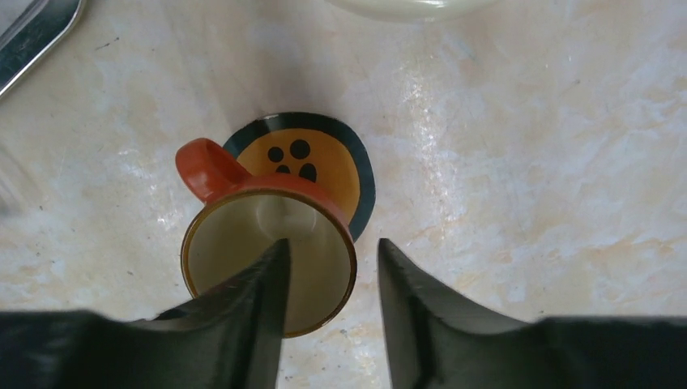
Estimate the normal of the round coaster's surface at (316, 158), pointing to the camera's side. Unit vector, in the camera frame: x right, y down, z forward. [0.04, 0.34, -0.94]
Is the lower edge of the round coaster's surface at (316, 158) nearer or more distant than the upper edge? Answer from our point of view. More distant
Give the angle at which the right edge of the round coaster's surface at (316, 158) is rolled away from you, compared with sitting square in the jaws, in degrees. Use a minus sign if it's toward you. 2
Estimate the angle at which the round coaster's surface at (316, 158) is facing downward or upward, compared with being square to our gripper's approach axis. 29° up
